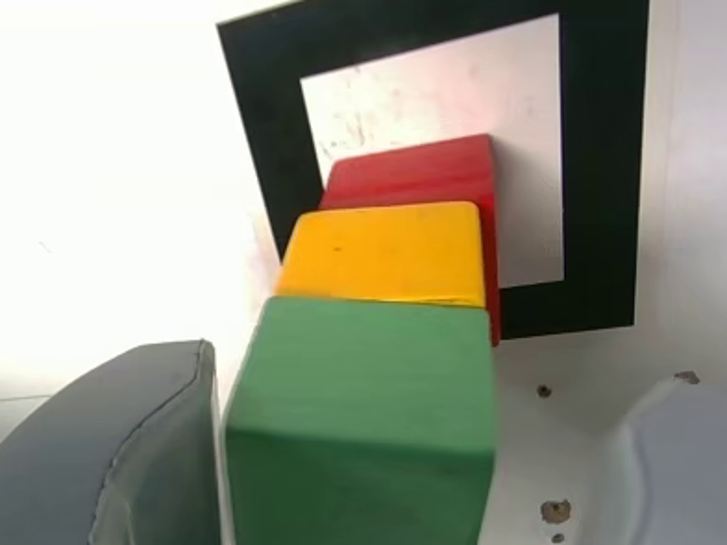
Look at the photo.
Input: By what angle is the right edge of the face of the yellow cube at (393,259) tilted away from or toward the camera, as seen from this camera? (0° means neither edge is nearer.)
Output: toward by 4 degrees
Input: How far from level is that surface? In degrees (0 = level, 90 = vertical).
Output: 89 degrees
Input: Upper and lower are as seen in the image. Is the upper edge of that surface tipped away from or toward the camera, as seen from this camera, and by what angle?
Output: away by 61 degrees
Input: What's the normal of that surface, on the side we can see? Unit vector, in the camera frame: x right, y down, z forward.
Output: (-0.05, -0.87, -0.49)
